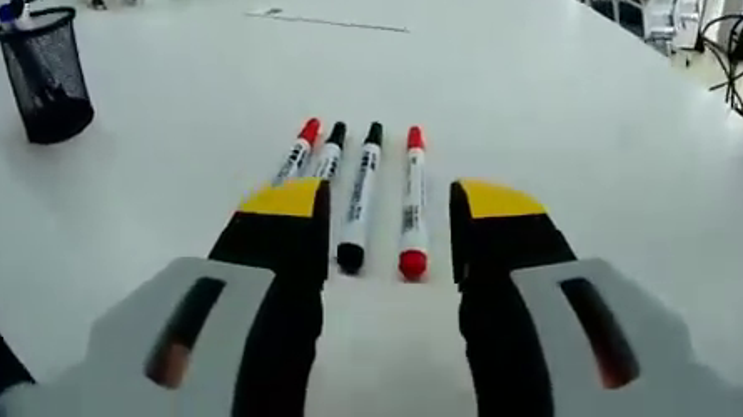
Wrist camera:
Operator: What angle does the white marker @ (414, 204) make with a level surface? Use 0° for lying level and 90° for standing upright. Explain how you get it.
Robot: Ends: upper (416, 127); lower (411, 279)
Axis, lower to upper (right, down, forward): (0.12, -0.72, 0.68)
Up: (0.03, -0.69, -0.72)
Result: 1°.
